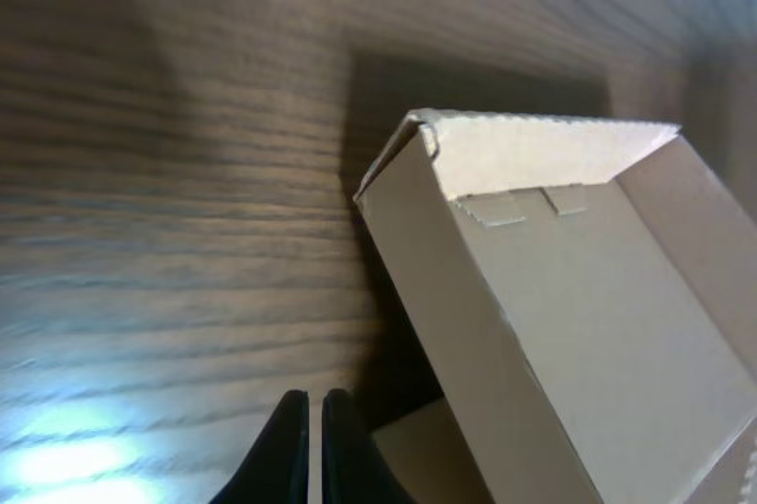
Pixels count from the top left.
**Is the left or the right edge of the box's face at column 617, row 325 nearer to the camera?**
Left.

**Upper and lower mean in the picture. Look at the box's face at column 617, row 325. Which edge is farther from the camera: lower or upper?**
Upper.

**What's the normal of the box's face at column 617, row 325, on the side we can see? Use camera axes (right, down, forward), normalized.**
[0.52, -0.44, -0.73]

